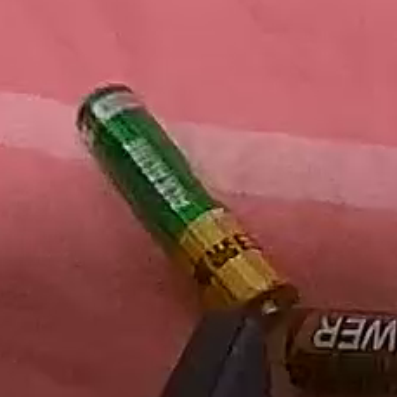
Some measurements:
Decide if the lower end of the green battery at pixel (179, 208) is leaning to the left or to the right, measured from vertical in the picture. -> Right.
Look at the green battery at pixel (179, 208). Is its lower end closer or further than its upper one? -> Closer.
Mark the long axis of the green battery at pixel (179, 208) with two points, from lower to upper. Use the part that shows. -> (271, 322) and (90, 93)
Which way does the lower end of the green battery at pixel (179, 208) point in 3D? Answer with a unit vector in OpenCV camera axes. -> [0.53, 0.65, -0.55]
